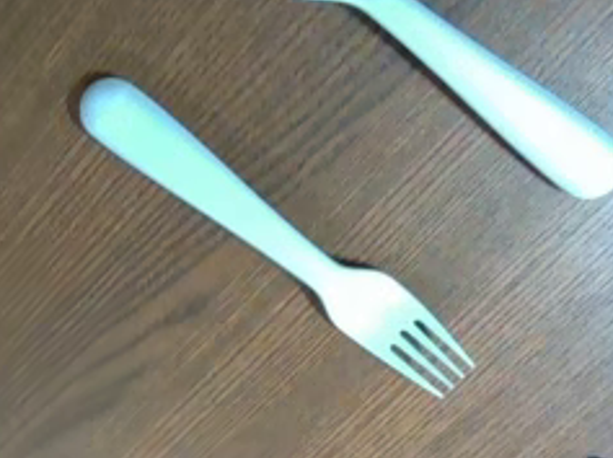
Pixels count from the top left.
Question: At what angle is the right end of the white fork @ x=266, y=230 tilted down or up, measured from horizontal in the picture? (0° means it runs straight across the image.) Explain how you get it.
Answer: Ends: right x=462, y=379; left x=84, y=91
Result: down by 37 deg

